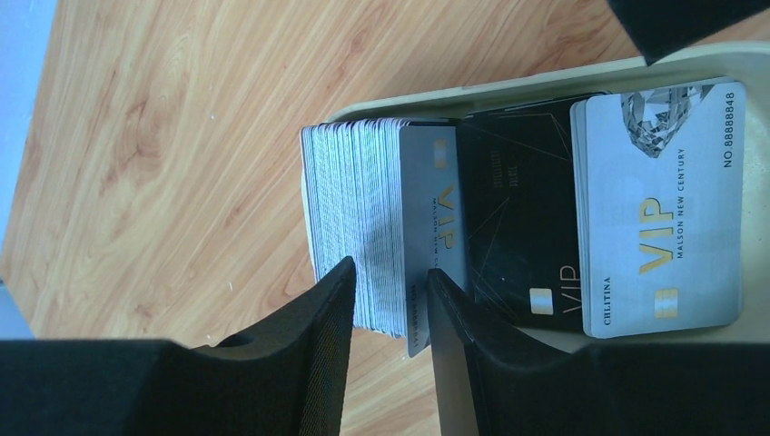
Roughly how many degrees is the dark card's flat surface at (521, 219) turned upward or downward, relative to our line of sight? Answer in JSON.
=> {"direction": "down", "degrees": 13}
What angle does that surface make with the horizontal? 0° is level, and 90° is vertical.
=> 3 deg
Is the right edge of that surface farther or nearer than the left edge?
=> Nearer
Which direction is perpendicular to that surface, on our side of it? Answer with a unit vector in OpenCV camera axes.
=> [-0.54, 0.21, -0.81]
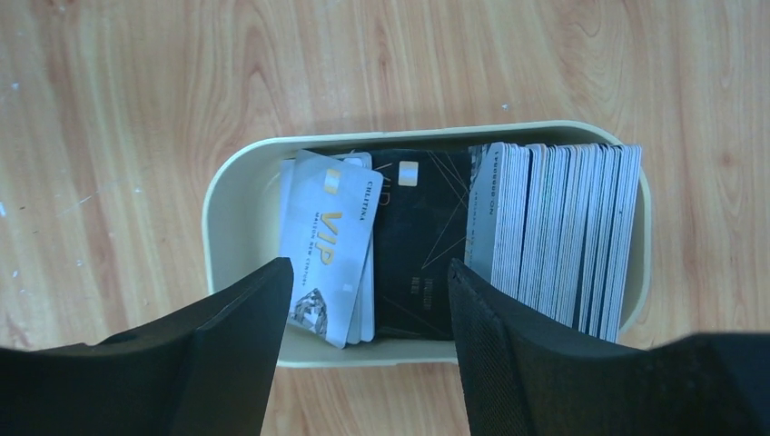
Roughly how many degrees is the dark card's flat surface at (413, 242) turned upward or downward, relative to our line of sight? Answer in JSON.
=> {"direction": "down", "degrees": 10}
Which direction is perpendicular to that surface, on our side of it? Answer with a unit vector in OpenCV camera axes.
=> [-0.04, 0.11, -0.99]
